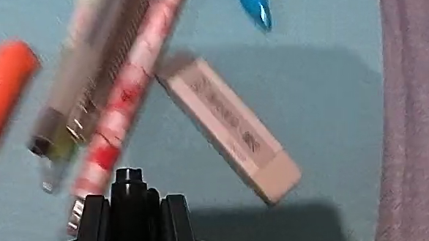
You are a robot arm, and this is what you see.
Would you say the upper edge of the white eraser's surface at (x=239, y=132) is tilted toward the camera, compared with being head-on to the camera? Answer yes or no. no
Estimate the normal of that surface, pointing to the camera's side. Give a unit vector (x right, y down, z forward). x=0.08, y=-0.35, z=-0.94
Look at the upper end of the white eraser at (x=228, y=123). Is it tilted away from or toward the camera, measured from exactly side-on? away from the camera
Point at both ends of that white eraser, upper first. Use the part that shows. (x=166, y=55) and (x=289, y=192)
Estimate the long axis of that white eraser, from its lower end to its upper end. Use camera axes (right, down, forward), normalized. x=-0.65, y=-0.73, z=0.22
